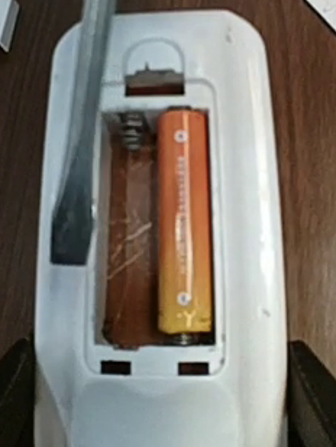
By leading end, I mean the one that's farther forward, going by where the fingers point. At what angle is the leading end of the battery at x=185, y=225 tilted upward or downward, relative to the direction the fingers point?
up by 42 degrees
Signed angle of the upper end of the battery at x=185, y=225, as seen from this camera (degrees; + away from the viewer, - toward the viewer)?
11
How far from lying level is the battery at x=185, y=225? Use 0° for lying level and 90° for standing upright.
4 degrees
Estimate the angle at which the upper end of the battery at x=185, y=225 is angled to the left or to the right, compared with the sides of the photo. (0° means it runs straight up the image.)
left by 1 degree
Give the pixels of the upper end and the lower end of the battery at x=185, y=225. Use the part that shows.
x=182, y=109 and x=186, y=342
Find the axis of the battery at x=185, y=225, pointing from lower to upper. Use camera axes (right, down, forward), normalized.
[-0.01, -0.98, 0.18]
